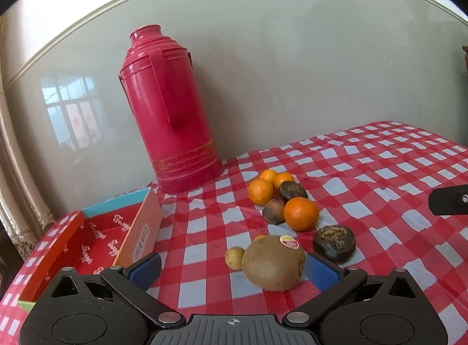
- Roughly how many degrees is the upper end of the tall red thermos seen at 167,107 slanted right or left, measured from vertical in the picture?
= 18 degrees left.
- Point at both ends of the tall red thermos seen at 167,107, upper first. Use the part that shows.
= 142,26 and 196,189
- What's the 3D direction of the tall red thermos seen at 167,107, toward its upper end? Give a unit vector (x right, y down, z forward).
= x=-0.24, y=-0.88, z=-0.40
